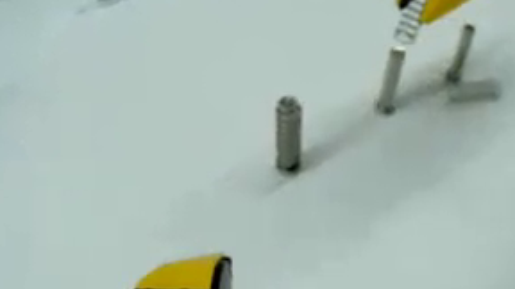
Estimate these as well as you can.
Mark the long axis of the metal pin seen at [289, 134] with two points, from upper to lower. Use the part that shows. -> [290, 97] and [289, 172]
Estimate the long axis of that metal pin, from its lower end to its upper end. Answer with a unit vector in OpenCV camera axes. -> [-0.05, -0.67, -0.74]
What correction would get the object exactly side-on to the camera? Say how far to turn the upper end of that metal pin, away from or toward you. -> Turn it away from me by 47 degrees
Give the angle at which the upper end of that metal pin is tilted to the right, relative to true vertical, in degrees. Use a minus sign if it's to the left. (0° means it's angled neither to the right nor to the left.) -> 0
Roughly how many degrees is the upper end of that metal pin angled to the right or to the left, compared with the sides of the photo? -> 0 degrees
